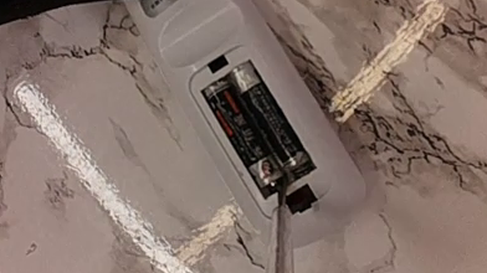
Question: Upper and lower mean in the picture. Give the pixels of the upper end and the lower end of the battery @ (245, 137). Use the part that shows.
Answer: (213, 83) and (277, 191)

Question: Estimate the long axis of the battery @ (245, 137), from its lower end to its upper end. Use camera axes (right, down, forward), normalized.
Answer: (-0.51, -0.86, 0.08)

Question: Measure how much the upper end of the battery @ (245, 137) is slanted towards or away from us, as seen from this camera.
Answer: 4 degrees away

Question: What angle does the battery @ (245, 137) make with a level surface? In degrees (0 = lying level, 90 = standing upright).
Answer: 0 degrees

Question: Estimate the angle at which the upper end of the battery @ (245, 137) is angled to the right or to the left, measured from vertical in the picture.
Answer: 31 degrees left

